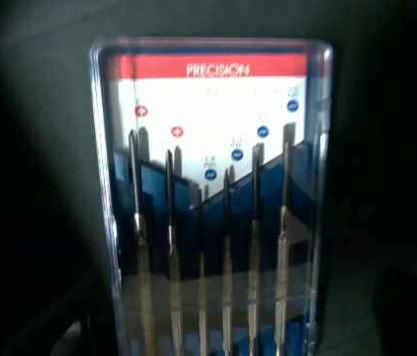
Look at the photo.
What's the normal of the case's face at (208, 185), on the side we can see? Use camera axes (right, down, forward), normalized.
x=0.11, y=0.19, z=-0.98
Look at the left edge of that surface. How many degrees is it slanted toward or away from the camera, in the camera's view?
toward by 6 degrees
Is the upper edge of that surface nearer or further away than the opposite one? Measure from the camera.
nearer
